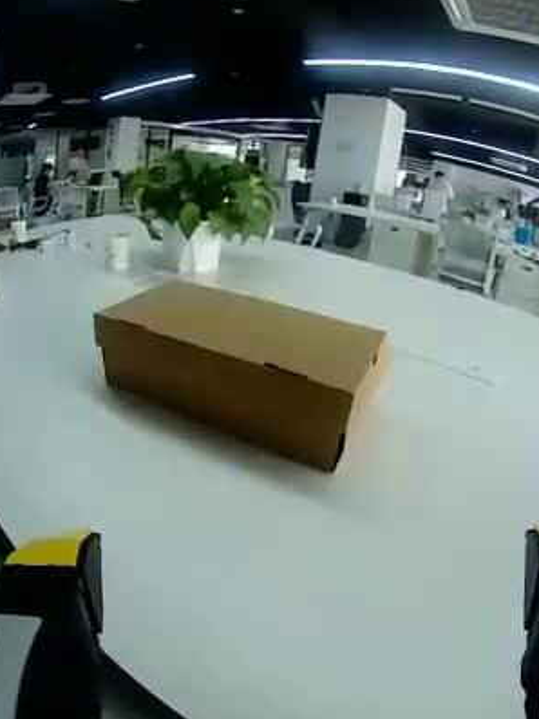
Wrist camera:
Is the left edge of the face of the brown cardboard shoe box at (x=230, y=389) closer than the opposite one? no
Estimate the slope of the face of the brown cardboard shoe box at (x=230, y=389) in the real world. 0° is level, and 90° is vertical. 88°
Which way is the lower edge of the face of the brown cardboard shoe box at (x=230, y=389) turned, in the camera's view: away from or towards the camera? away
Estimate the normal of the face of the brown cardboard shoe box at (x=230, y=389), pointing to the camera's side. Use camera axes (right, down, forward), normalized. (-0.44, 0.42, -0.79)
